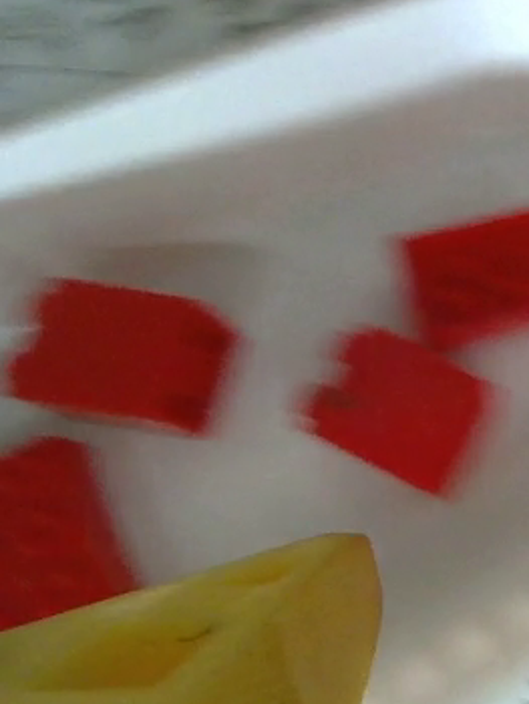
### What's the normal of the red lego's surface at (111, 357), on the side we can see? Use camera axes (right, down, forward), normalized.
[-0.30, -0.26, -0.92]

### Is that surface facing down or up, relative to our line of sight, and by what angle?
17° up

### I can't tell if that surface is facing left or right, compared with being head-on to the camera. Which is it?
Left

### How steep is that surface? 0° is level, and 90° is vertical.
1°

